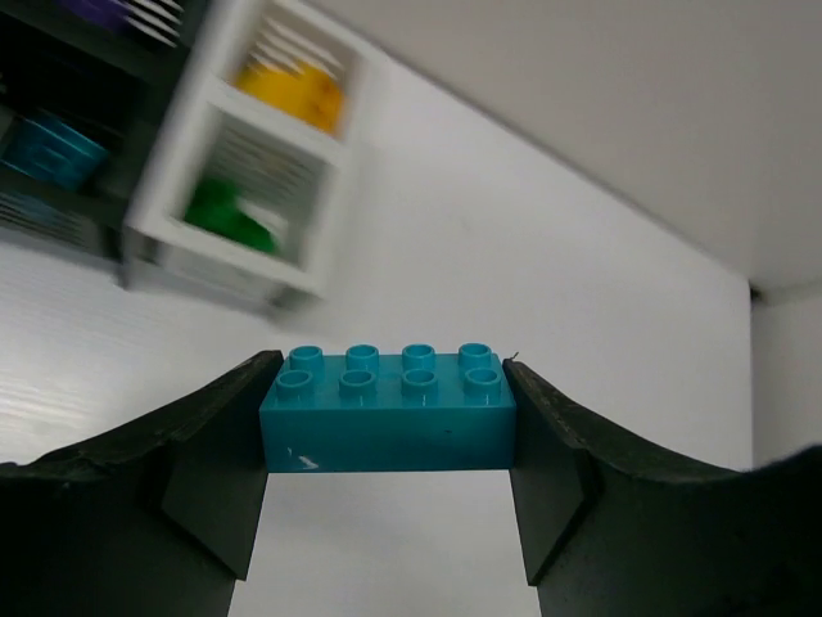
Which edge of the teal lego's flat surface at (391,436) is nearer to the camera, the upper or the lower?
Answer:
upper
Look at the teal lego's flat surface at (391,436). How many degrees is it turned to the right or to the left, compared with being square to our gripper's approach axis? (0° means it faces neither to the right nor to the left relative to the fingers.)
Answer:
2° right
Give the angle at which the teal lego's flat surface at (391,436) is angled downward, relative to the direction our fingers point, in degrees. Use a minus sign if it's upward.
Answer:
-33
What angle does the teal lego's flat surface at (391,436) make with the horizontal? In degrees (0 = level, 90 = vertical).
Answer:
40°
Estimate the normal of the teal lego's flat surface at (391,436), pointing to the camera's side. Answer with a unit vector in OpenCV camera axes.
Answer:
[0.02, 0.29, -0.96]
